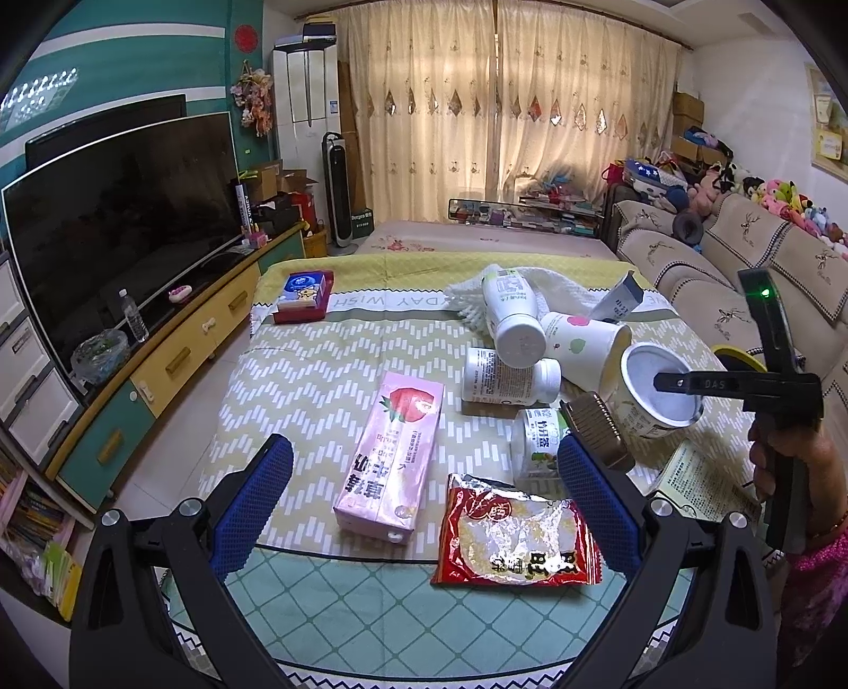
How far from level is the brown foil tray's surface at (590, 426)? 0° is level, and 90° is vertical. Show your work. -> Normal (right, down, forward): x=-0.54, y=-0.62, z=-0.57
Up: x=-0.01, y=-0.79, z=-0.61
Result: 33°
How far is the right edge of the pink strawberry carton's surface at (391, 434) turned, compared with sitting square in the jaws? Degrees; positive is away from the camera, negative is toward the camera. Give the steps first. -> Normal (right, down, forward): x=0.14, y=-0.74, z=-0.65
Line between the fingertips: x=1.00, y=0.01, z=0.02
Result: 7
